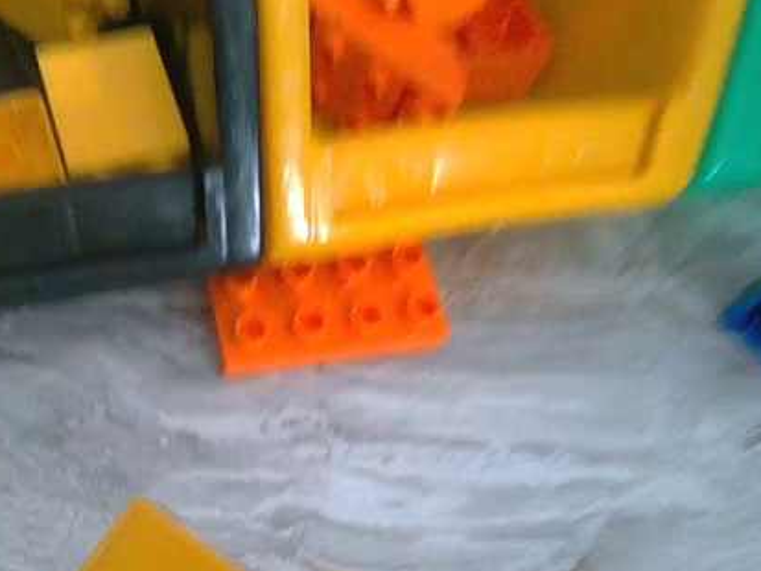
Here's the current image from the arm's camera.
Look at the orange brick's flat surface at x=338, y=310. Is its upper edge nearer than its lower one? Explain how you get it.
Normal (right, down, forward): (0.31, -0.45, -0.84)
Result: No.

